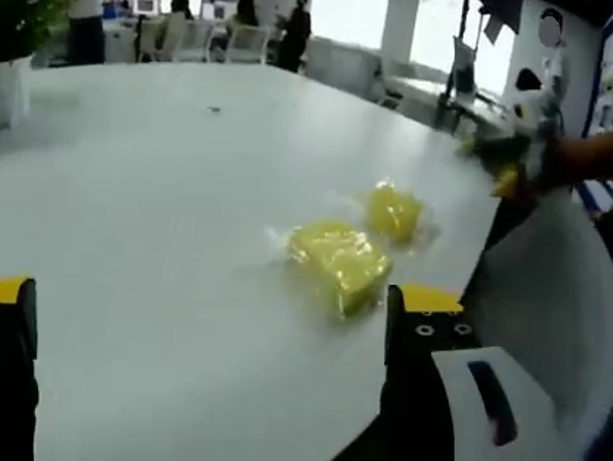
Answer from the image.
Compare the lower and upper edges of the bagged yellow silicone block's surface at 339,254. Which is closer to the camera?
Lower

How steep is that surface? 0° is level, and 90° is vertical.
4°

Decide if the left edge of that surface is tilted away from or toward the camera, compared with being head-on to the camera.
Toward

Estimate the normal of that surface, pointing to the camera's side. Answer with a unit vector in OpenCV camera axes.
[0.28, -0.72, -0.63]

